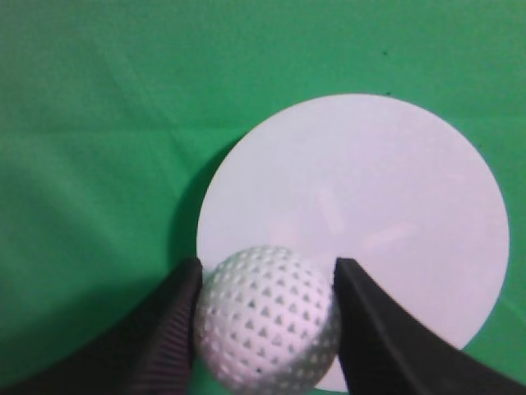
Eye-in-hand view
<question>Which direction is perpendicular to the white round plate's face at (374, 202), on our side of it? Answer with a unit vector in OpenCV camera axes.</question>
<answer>[-0.13, 0.18, -0.97]</answer>
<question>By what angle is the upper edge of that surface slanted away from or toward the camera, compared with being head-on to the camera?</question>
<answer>Toward by 11°</answer>
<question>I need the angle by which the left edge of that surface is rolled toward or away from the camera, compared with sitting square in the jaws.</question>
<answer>Away by 7°</answer>
